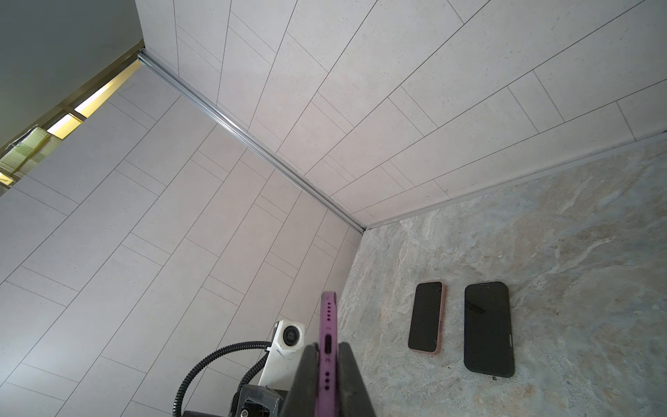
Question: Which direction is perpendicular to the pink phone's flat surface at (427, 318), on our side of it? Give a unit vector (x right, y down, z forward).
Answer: x=-0.76, y=-0.56, z=-0.33

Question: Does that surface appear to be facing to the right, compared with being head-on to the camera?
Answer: No.

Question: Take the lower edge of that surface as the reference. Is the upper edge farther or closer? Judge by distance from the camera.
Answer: Farther.

